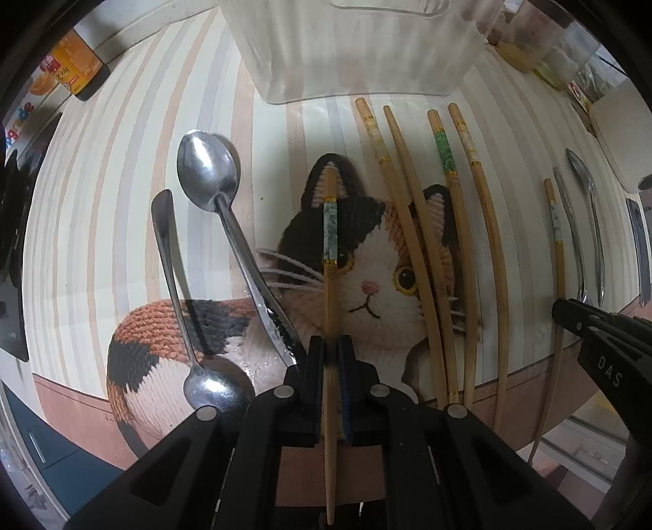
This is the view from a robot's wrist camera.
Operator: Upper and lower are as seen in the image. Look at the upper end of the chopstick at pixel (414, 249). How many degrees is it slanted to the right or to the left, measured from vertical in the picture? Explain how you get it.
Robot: Ends: upper (358, 98); lower (443, 408)
Result: to the left by 15 deg
